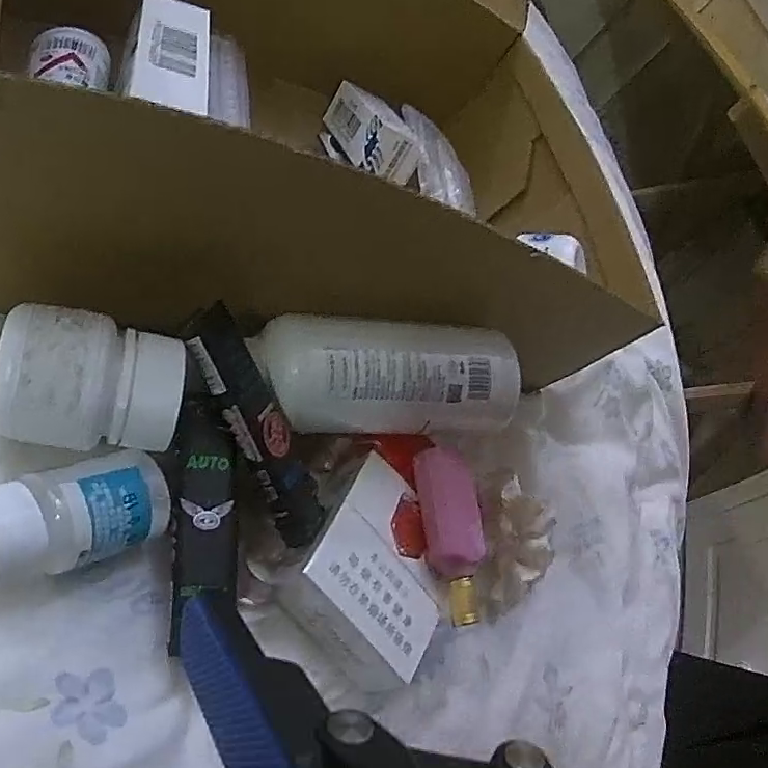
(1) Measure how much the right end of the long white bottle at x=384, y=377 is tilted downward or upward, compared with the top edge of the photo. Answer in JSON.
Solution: {"direction": "down", "degrees": 4}
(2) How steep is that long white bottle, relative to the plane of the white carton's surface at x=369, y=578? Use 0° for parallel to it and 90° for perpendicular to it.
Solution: 19 degrees.
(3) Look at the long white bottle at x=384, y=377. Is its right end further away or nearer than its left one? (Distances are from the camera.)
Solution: Further away.
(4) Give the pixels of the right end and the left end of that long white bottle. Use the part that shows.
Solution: x=520, y=389 and x=247, y=368
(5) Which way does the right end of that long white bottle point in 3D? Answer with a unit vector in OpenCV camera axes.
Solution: x=0.90, y=0.05, z=0.42
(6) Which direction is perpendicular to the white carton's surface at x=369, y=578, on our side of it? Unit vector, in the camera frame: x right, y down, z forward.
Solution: x=0.66, y=-0.45, z=-0.60
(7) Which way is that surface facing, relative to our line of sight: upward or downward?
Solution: Up.
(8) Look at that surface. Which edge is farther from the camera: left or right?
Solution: Right.
